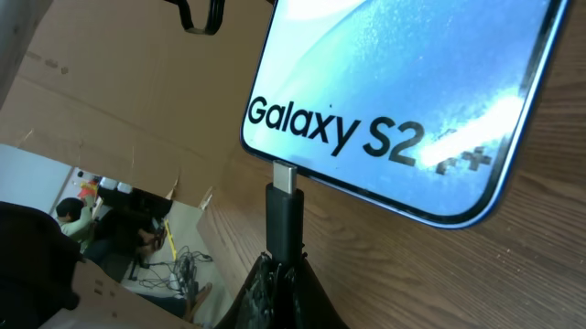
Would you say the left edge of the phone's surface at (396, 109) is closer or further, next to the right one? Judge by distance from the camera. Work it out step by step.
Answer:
Normal (right, down, forward): x=-0.64, y=-0.15, z=-0.75
Result: further
